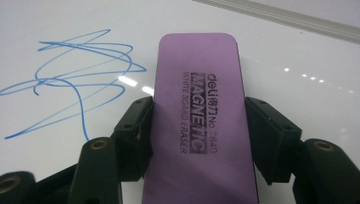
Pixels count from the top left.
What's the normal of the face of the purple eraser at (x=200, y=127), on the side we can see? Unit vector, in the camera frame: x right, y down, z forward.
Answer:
[-0.10, -0.38, -0.92]
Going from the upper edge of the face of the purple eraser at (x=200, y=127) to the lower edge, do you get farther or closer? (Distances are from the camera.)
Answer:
Closer
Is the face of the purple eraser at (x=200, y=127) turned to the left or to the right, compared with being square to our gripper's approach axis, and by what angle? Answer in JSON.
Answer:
{"direction": "left", "degrees": 8}
